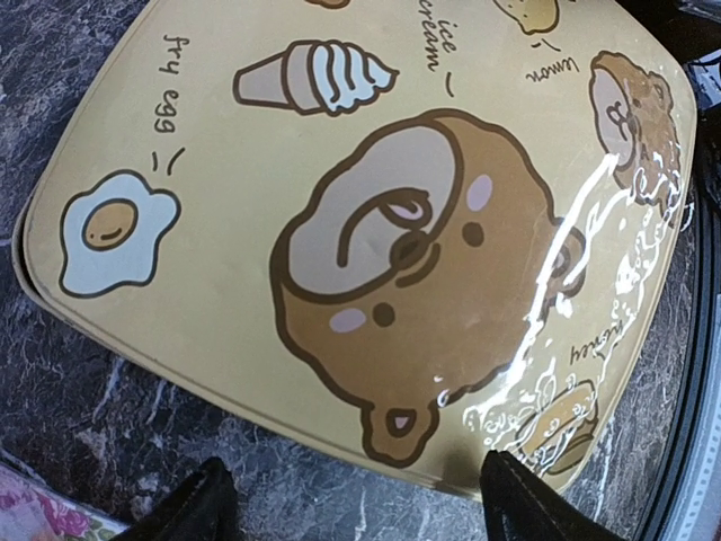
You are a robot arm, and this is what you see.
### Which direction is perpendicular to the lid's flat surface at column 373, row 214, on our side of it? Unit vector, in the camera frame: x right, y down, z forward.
x=0.19, y=-0.05, z=-0.98

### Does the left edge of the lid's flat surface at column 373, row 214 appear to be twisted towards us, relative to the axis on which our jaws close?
Yes.

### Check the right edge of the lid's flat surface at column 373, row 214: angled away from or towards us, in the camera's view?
Away from us.

